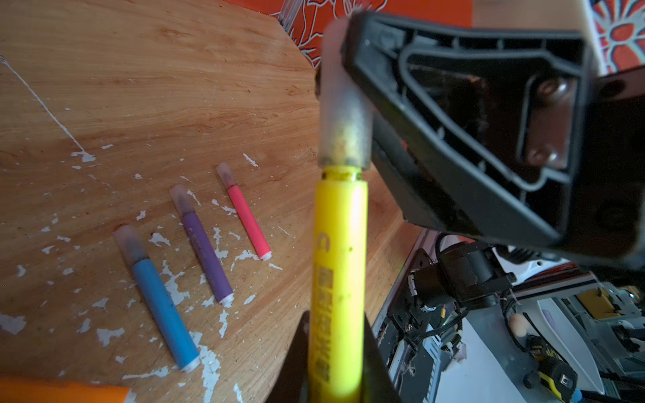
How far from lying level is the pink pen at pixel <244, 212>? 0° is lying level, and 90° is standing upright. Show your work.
Ends: lower <268, 259>; upper <219, 163>
Axis, upper to lower (right, down, forward): x=0.53, y=0.83, z=-0.20
Up: x=0.55, y=-0.50, z=-0.67
Result: 1°
